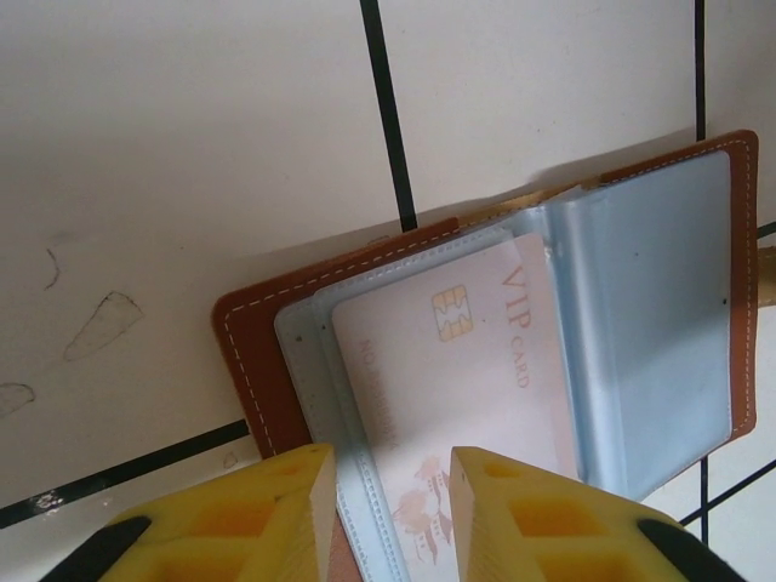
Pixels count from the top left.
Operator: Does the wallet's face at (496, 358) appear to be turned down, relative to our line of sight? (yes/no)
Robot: Yes.
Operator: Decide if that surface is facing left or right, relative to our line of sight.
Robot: Right.
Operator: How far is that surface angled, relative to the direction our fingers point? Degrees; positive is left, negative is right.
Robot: -23
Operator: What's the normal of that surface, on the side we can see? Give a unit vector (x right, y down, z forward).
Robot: [0.38, 0.16, -0.91]
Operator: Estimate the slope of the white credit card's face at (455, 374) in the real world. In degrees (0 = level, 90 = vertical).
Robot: 1 deg.
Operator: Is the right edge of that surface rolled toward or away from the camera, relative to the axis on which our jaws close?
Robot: Away.
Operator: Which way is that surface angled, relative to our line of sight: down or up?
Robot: Down.
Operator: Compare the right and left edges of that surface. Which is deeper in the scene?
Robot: Right.
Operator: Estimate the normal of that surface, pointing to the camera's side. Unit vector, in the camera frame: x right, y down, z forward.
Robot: [0.39, 0.18, -0.90]
